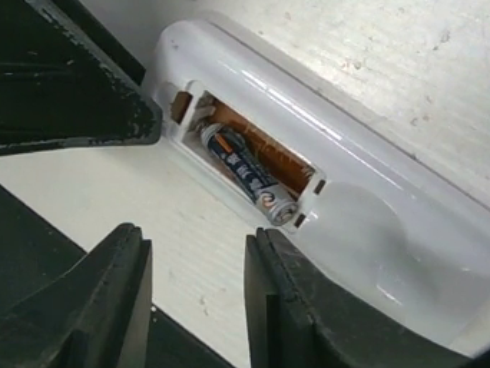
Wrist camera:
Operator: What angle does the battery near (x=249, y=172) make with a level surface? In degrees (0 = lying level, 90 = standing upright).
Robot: 15 degrees
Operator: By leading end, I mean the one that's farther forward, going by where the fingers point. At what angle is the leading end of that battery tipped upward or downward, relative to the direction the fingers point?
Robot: 1 degree downward
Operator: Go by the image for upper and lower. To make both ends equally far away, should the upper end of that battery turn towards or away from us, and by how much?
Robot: Turn it 30 degrees towards us
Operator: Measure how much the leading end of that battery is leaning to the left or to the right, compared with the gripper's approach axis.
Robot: 33 degrees to the left
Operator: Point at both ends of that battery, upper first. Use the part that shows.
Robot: (x=207, y=125) and (x=292, y=219)
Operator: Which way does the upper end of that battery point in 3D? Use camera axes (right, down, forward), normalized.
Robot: [-0.58, -0.65, 0.49]
